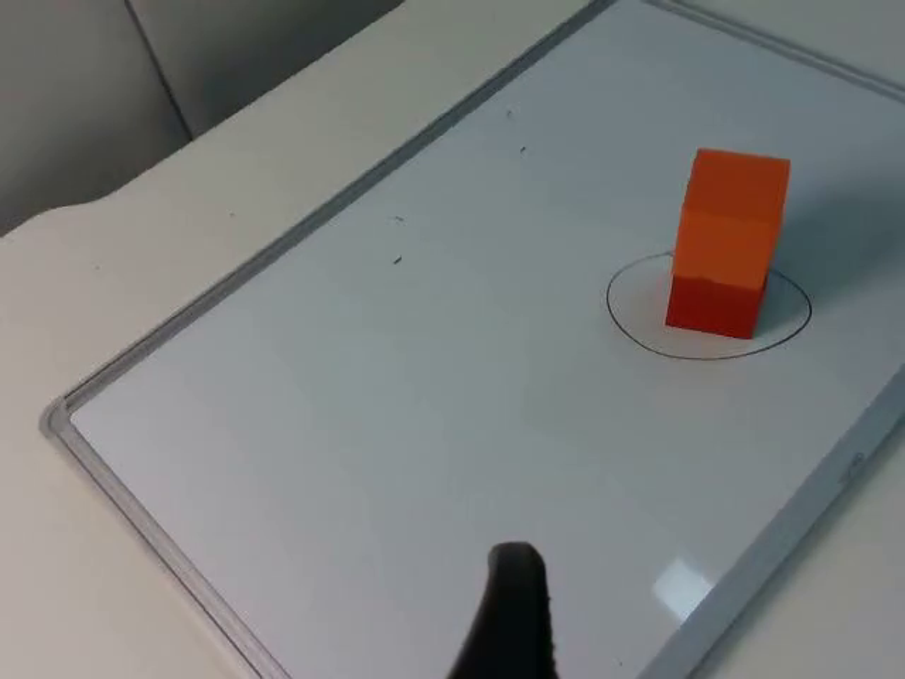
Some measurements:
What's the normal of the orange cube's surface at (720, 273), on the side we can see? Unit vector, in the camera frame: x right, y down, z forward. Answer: [-0.34, 0.77, -0.53]
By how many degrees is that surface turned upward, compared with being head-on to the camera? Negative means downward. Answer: -48
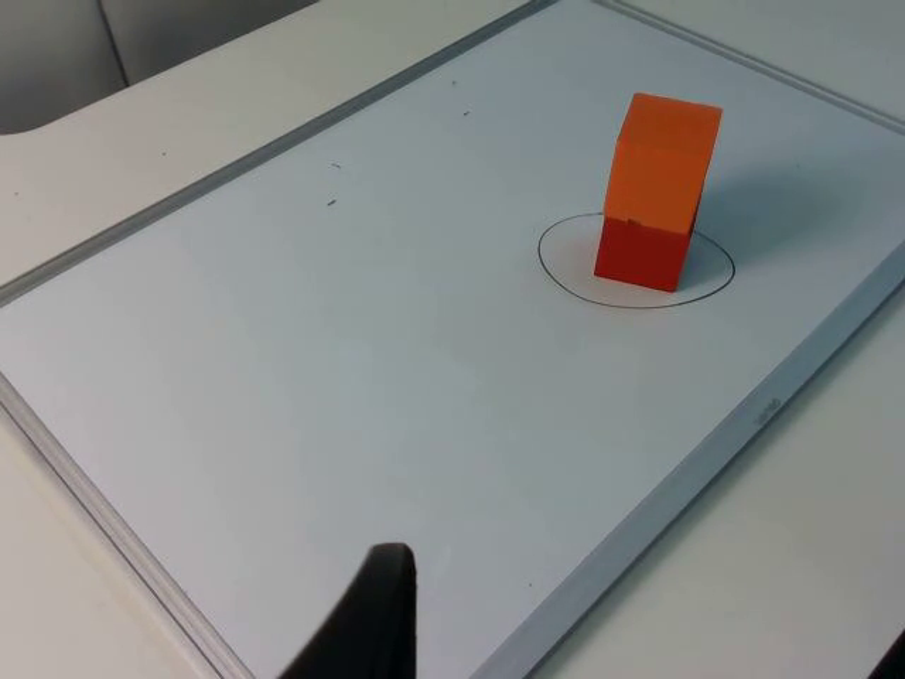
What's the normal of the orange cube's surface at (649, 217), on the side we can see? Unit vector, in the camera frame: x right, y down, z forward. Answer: [-0.33, 0.70, -0.63]
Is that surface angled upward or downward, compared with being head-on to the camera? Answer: downward
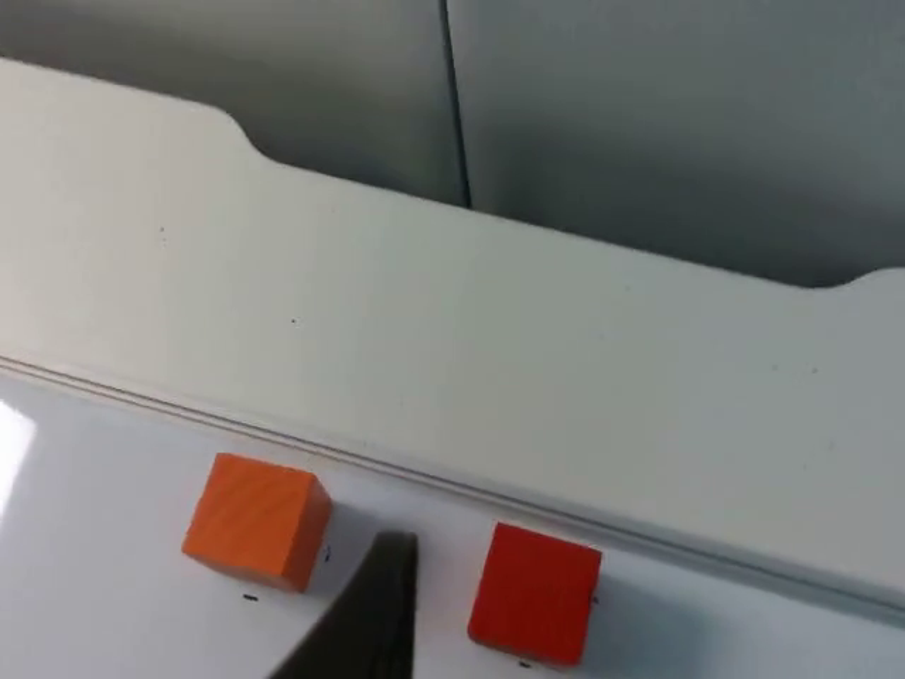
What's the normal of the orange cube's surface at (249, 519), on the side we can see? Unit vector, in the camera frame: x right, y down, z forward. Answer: [-0.06, -0.44, -0.90]
